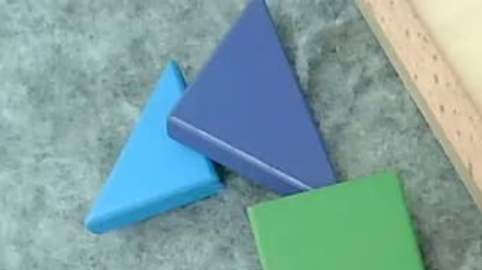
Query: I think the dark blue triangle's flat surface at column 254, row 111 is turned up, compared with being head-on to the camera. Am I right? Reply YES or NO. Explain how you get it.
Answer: Normal (right, down, forward): x=-0.16, y=-0.46, z=-0.87
Result: YES
